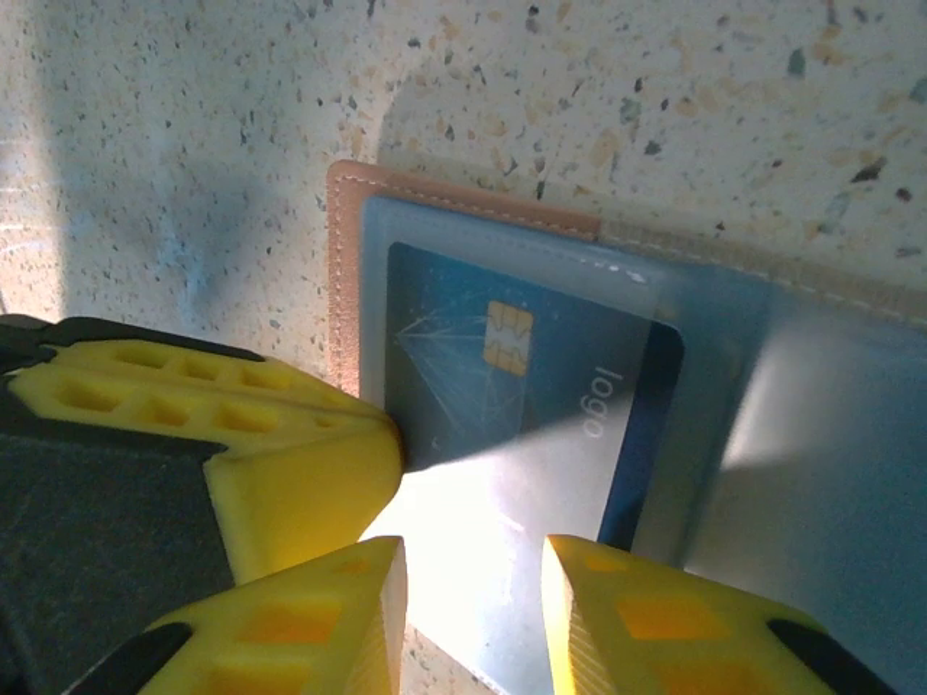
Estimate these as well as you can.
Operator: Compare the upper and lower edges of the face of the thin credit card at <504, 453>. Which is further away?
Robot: lower
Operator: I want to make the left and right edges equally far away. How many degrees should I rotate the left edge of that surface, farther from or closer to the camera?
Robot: turn it 38 deg closer to the camera
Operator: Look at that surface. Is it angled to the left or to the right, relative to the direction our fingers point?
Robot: left
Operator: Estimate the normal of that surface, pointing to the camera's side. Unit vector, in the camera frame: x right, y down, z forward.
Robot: (-0.62, 0.25, -0.74)
